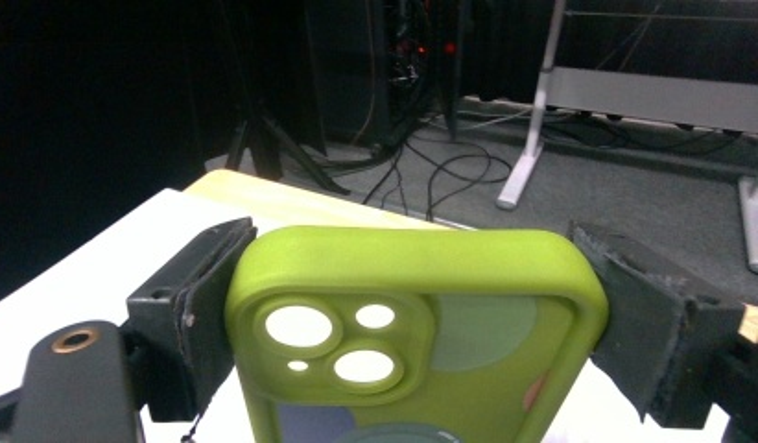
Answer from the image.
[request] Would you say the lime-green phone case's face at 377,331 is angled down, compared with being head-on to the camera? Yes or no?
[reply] Yes.
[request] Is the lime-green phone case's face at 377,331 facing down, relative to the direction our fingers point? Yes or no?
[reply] Yes.
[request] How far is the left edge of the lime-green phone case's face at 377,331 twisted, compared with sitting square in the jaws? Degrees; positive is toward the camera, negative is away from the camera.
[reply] 2
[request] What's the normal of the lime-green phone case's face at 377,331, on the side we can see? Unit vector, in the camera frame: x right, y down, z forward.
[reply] (0.06, 0.52, -0.85)
